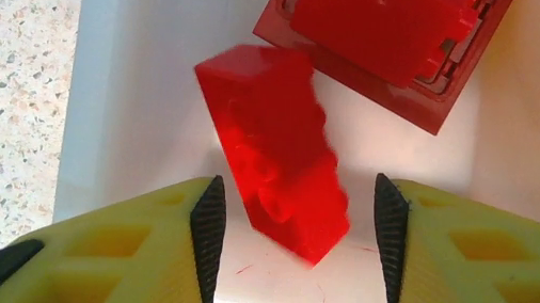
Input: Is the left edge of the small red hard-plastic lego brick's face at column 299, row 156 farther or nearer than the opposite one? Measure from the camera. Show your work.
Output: Normal (right, down, forward): [0.42, 0.22, -0.88]
Result: Nearer.
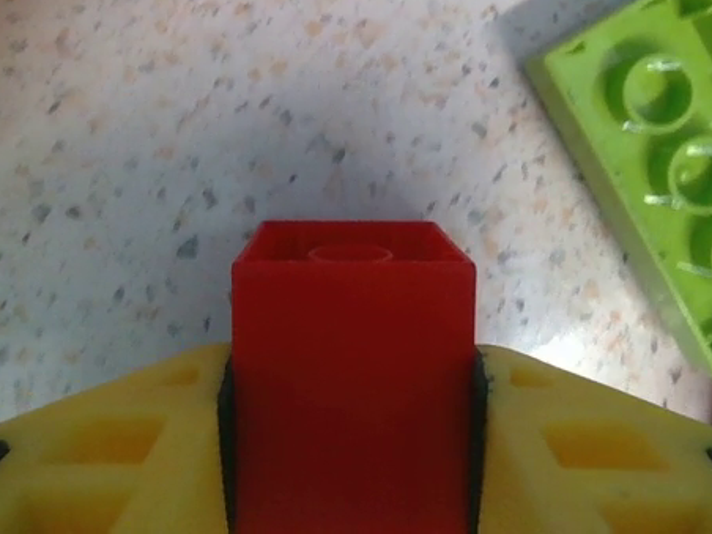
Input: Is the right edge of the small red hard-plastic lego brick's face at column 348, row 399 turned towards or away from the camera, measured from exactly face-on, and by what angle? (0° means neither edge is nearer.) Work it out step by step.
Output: Normal (right, down, forward): [0.06, 0.17, -0.98]
Result: 3 deg away.
